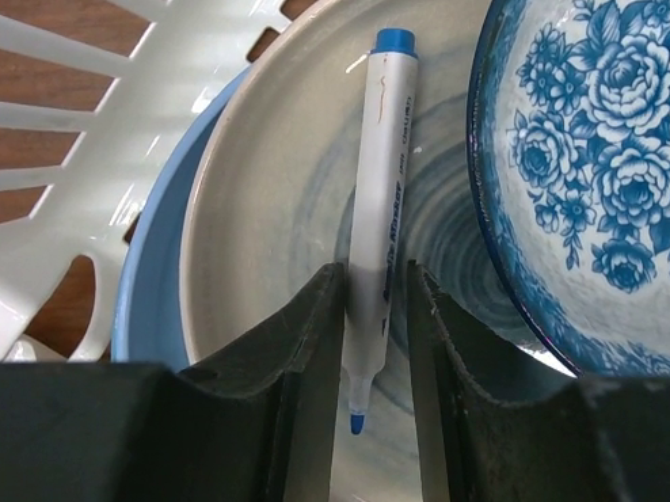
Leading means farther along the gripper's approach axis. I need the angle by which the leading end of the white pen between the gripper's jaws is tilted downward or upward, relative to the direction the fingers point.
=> upward by 47 deg
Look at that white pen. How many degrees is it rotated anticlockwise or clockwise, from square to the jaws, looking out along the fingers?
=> clockwise by 8 deg
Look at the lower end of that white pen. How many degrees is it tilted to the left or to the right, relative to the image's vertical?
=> to the left by 6 deg
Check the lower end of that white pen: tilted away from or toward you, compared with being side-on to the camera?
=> away from me
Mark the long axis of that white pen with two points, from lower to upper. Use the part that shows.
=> x=355, y=433 and x=396, y=28
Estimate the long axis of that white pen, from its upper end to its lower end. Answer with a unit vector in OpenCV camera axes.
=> x=-0.08, y=0.97, z=0.21
